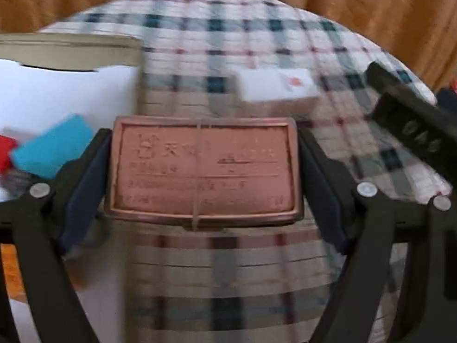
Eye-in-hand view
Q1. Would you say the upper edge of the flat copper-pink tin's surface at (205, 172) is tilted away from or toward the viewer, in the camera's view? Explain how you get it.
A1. Normal (right, down, forward): x=0.06, y=-0.26, z=-0.96
Result: Away from the viewer.

